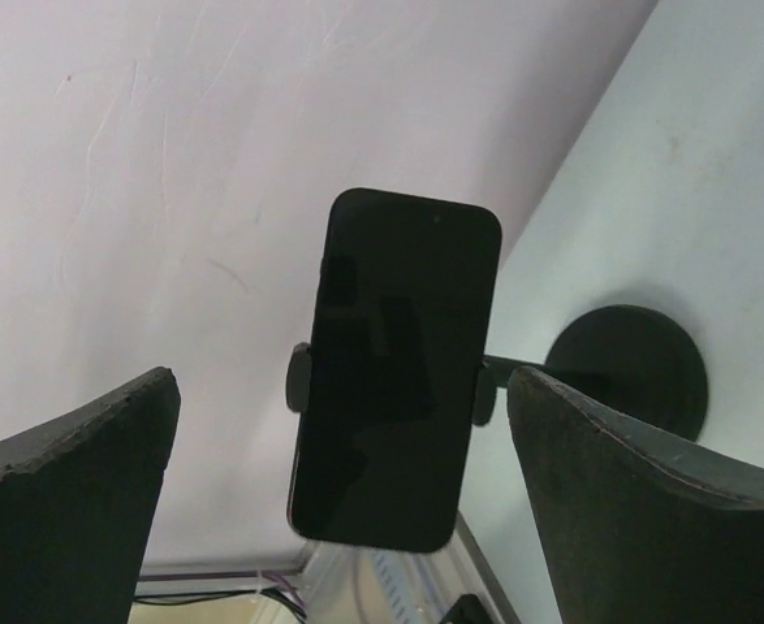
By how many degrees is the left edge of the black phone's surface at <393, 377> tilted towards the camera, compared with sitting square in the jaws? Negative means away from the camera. 4
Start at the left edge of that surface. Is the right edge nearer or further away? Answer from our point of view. Further away
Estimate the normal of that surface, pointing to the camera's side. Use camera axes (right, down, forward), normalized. x=0.13, y=0.07, z=-0.99
